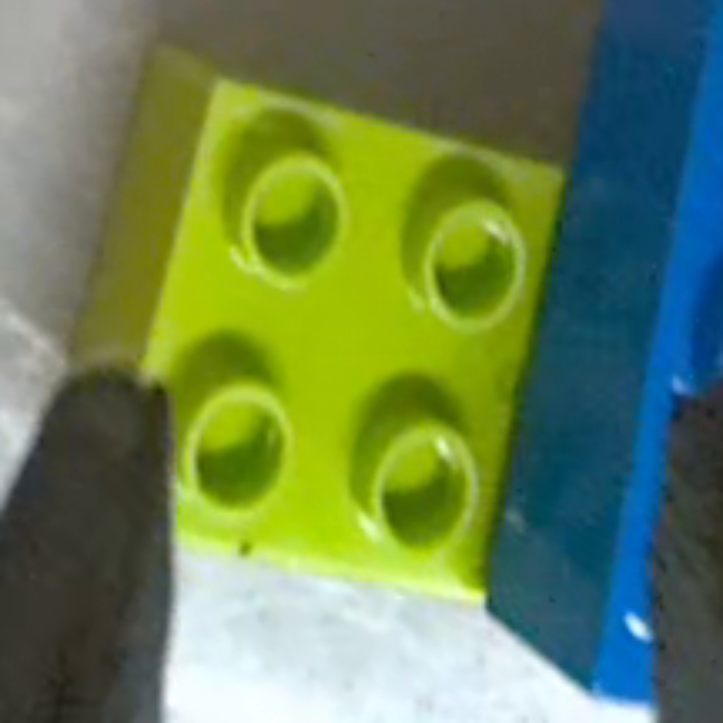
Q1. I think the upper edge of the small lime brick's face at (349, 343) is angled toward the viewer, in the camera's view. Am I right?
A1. Yep

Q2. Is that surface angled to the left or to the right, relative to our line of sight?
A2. To the right

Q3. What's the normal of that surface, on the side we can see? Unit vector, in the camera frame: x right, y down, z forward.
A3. [0.33, 0.24, -0.91]

